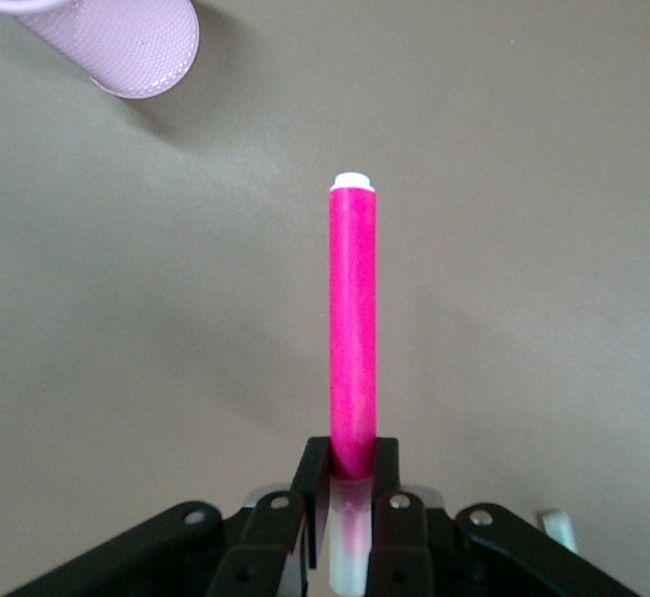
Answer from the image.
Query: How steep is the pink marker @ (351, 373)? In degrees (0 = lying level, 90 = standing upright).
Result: 2 deg
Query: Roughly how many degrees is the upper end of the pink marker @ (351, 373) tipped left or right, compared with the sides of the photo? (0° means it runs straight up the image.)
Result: 0 deg
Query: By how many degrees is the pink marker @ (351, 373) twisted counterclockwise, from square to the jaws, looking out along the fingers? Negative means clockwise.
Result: -2
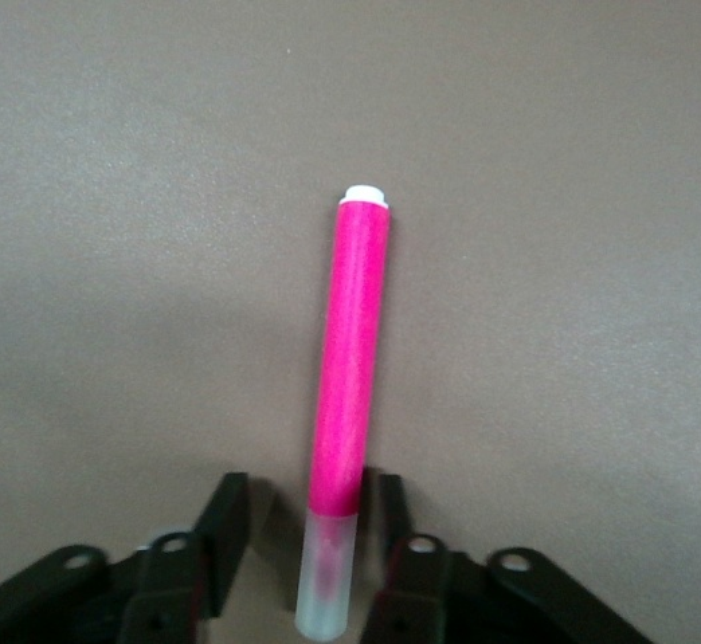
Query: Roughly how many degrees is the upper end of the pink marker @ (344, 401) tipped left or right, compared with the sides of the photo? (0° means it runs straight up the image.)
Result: right by 6 deg
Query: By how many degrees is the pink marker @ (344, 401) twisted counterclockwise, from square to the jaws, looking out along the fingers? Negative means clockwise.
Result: -8
